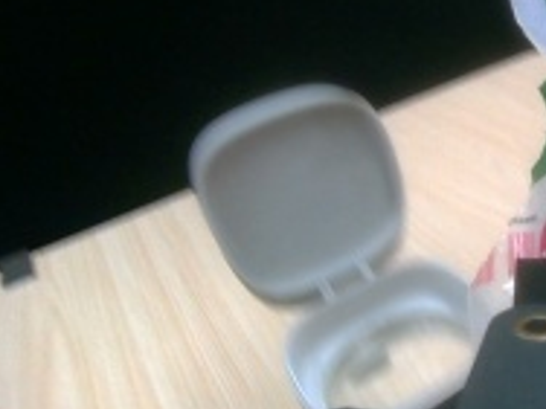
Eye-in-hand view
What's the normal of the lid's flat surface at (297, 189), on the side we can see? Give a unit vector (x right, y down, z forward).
(0.31, 0.34, -0.89)
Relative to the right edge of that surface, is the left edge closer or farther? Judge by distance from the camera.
closer
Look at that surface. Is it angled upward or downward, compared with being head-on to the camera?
downward
